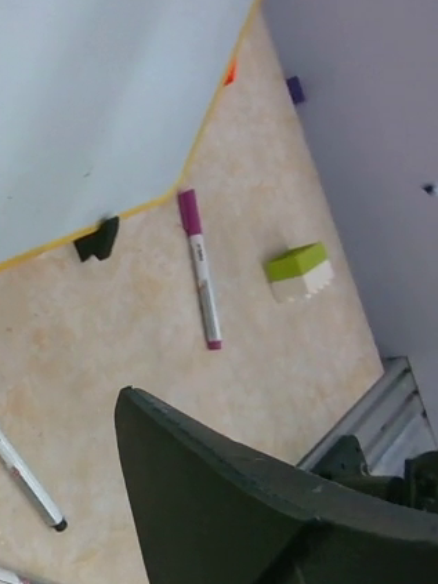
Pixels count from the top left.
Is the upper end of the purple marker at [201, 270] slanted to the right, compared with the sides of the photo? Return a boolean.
False
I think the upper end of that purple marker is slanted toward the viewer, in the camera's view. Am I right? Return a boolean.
False
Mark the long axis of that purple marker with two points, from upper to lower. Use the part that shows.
[185, 190] and [216, 349]
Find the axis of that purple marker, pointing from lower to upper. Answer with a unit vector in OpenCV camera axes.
[-0.18, -0.98, 0.10]
